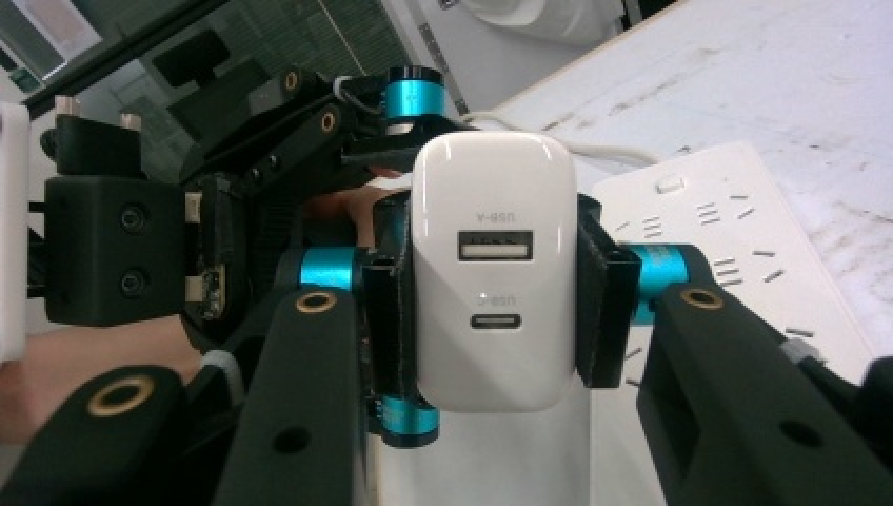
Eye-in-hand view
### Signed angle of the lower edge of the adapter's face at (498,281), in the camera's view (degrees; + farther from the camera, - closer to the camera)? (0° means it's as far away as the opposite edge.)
6

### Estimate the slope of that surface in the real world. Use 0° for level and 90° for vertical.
63°

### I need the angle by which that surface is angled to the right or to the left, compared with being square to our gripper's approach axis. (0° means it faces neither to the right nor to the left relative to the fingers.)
left by 1°

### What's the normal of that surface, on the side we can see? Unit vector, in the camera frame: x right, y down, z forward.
x=-0.01, y=0.03, z=-1.00

